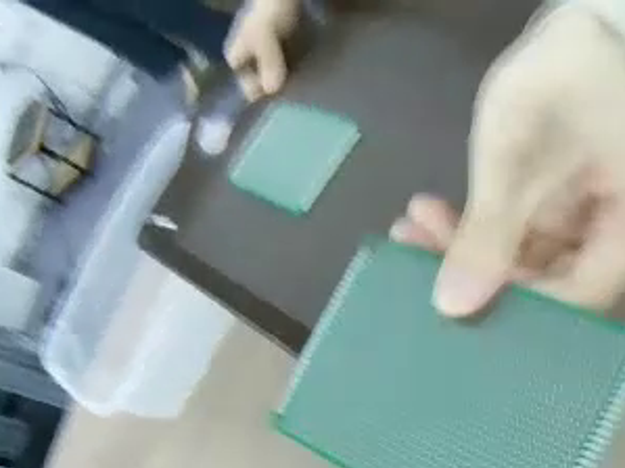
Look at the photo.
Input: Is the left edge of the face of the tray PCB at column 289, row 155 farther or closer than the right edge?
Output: farther
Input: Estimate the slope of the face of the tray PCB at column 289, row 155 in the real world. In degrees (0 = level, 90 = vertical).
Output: 2 degrees
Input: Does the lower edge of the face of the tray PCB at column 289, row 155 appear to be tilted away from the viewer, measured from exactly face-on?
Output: nope
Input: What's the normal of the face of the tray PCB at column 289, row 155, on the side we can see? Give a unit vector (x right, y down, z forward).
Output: (-0.60, -0.43, -0.67)
